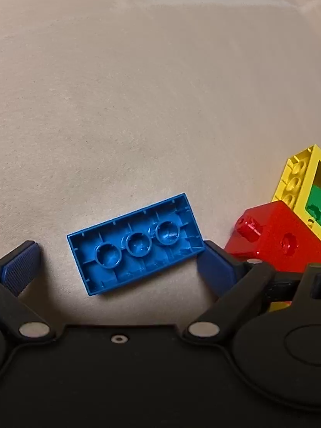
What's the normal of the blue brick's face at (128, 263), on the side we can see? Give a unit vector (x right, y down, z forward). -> x=0.29, y=-0.10, z=-0.95
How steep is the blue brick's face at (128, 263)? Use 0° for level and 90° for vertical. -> 7 deg.
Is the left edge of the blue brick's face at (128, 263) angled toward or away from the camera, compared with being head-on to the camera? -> Toward.
